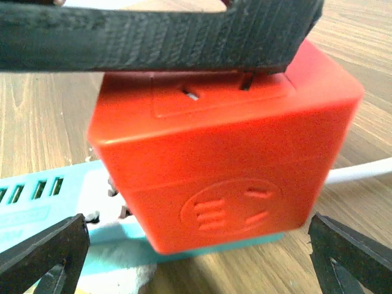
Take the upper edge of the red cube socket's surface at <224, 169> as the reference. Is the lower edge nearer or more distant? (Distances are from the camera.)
more distant

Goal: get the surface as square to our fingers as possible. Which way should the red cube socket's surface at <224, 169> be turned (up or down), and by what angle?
turn it 18° up

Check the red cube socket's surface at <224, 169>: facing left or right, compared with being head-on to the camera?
right

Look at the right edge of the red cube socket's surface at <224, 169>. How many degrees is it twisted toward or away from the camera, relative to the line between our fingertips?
7° away

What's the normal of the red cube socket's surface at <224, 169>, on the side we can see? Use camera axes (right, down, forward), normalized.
(0.12, 0.69, -0.71)

